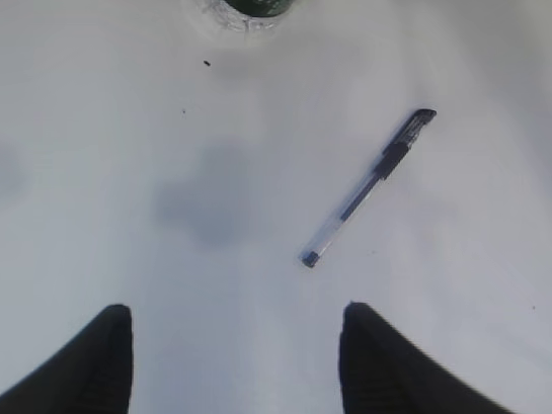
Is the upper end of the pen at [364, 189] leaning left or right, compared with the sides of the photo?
right
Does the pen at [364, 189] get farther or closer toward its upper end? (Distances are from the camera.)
farther
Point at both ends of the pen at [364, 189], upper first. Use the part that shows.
[431, 108] and [304, 264]
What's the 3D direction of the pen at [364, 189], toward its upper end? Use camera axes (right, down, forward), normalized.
x=0.62, y=-0.73, z=0.28
